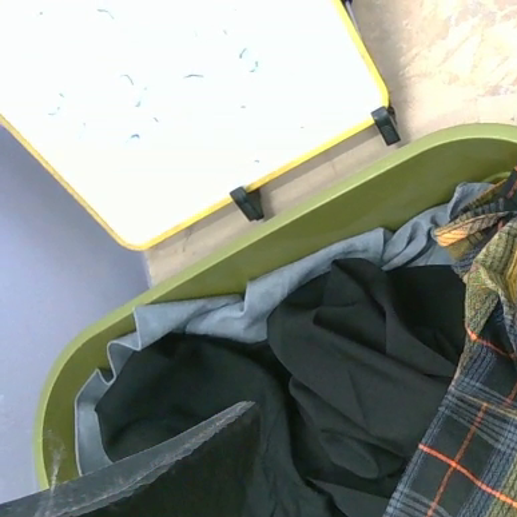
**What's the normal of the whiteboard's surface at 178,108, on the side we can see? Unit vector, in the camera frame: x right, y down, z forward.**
[-0.26, 0.49, -0.83]

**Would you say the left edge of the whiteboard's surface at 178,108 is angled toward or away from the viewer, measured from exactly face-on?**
away

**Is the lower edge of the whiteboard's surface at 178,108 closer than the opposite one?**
no

